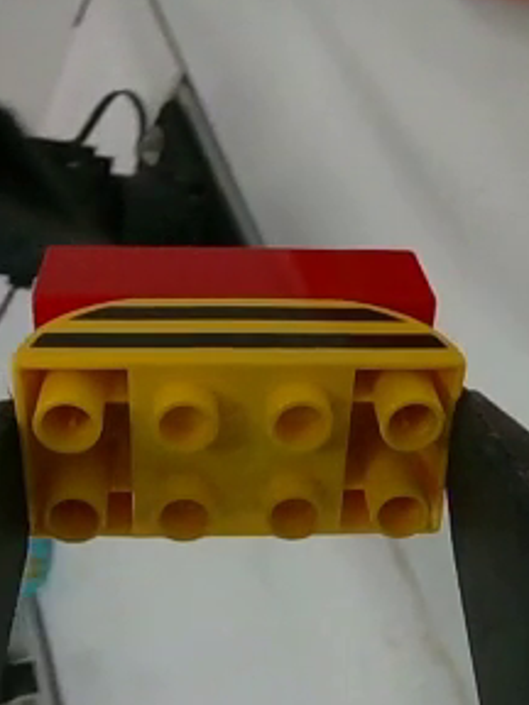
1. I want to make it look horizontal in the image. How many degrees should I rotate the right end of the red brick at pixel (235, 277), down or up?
turn it 1° up
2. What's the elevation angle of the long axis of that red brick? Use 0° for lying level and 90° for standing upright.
59°
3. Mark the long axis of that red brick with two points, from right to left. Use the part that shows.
(435, 280) and (33, 274)
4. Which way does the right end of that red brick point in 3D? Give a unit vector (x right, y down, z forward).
[1.00, 0.01, 0.01]
